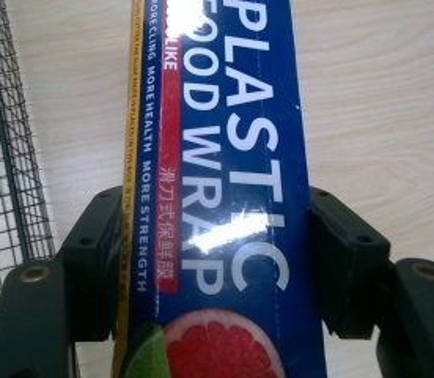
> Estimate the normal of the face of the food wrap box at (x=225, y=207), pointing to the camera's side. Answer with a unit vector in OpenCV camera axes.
x=0.32, y=-0.29, z=-0.91
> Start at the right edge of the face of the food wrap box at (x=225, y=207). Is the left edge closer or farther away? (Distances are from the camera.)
Closer.
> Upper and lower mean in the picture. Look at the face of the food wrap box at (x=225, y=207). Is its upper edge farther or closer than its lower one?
Farther.
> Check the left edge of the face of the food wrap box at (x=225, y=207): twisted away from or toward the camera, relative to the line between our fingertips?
Toward.
